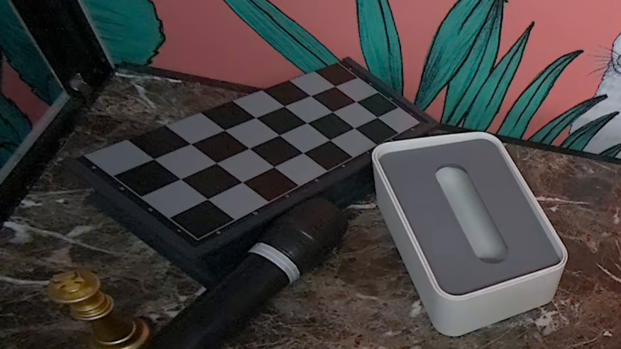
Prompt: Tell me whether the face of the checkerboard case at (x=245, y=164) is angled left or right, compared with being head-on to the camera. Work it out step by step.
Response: Normal (right, down, forward): (-0.10, -0.71, -0.70)
Result: Left.

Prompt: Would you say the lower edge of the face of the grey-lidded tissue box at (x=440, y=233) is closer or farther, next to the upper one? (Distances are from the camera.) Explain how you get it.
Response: Normal (right, down, forward): (-0.10, -0.70, -0.71)
Result: Closer.

